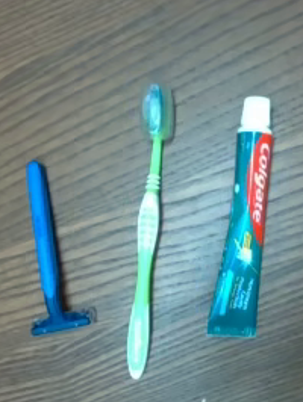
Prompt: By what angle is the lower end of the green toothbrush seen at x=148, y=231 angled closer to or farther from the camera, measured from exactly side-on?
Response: 0 deg

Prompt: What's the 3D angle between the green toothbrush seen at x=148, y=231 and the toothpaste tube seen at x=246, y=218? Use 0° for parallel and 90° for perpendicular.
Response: 2 deg

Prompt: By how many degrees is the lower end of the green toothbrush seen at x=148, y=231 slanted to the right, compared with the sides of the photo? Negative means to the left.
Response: -6

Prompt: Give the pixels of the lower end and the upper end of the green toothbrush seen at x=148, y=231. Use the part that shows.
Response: x=134, y=378 and x=162, y=85

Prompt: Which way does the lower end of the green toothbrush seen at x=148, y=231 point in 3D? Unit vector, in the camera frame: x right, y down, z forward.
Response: [-0.10, 0.99, -0.07]

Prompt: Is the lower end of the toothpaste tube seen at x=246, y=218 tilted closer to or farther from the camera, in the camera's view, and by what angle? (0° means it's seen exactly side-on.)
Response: 2 deg closer

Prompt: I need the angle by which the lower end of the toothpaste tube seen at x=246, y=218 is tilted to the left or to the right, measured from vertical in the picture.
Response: 7 deg left

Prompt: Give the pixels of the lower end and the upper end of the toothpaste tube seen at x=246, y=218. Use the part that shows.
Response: x=232, y=338 and x=260, y=97

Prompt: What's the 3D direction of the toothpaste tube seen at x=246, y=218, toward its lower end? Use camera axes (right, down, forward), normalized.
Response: [-0.12, 0.99, -0.04]

